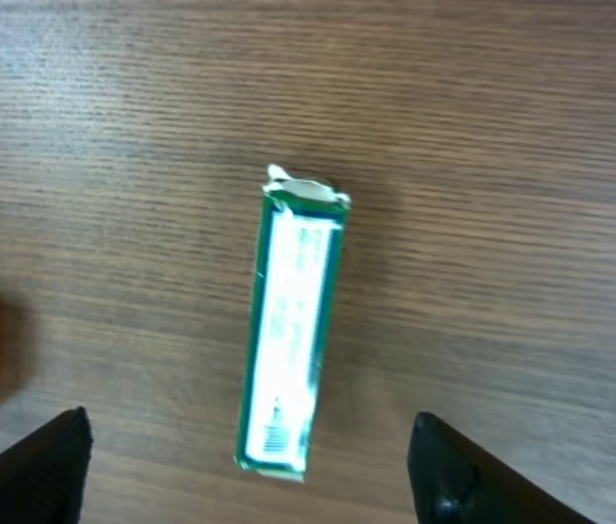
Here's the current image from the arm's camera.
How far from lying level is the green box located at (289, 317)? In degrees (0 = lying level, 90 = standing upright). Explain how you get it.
Ends: upper (309, 169); lower (267, 475)
Axis, lower to upper (right, down, forward): [0.14, -0.96, -0.26]
Up: [-0.06, 0.28, -0.96]
Result: 1 deg

